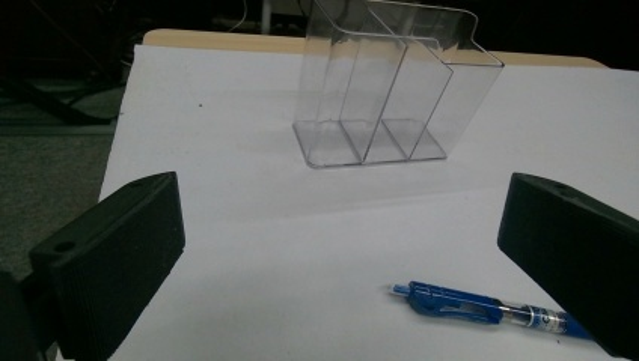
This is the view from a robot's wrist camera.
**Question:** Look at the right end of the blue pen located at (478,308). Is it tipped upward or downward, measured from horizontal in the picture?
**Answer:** downward

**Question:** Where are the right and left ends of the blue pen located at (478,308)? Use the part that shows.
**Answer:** (589,327) and (391,292)

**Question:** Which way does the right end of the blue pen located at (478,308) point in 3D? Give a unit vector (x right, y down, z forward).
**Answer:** [0.98, 0.20, 0.07]

